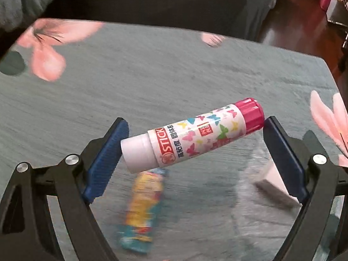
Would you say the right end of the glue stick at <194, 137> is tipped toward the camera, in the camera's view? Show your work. Ends: right <262, 109>; left <123, 159>
Axis, left to right (right, down, forward): x=0.95, y=-0.32, z=0.07
Result: Nope
